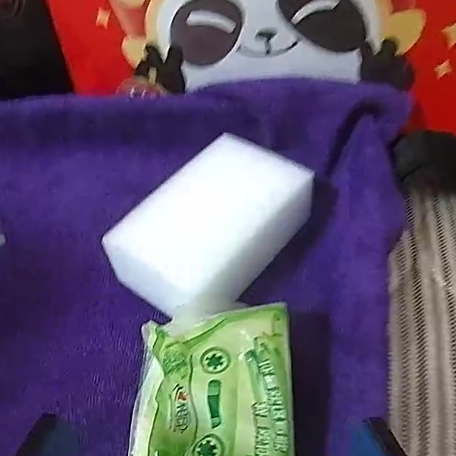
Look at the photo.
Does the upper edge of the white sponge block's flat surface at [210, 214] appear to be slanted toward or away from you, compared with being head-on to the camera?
away
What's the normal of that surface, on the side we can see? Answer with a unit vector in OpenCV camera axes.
[-0.06, -0.64, -0.76]
